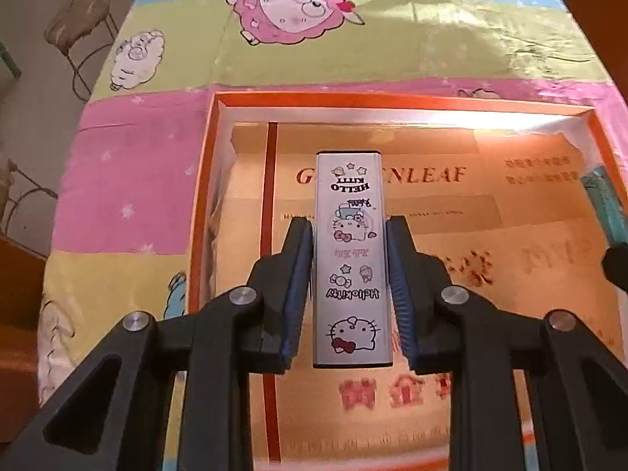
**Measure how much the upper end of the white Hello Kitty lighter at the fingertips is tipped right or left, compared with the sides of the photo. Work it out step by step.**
Ends: upper (x=348, y=151); lower (x=354, y=367)
Result: Left by 2 degrees.

